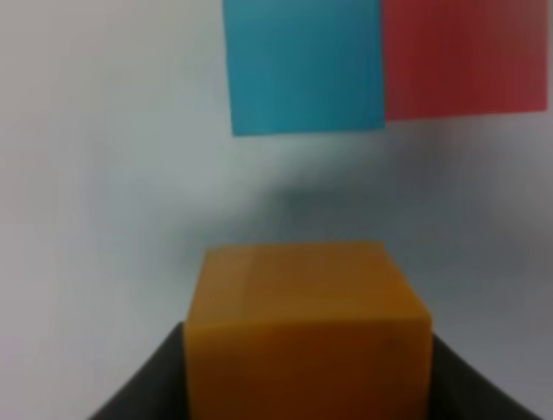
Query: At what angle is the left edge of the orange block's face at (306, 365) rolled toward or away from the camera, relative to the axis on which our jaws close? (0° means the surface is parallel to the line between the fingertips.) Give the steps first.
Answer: Normal (right, down, forward): (0.02, 0.17, -0.99)
Line between the fingertips: (1.00, 0.01, 0.04)
Result: 1° away
